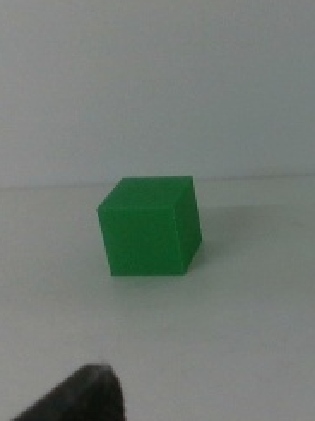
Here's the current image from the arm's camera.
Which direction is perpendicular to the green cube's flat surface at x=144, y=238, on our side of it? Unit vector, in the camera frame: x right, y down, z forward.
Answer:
[-0.25, 0.50, -0.83]
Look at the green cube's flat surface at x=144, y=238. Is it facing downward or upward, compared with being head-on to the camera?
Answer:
Down.
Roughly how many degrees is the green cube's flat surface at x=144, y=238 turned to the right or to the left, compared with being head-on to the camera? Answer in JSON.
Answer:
{"direction": "left", "degrees": 18}
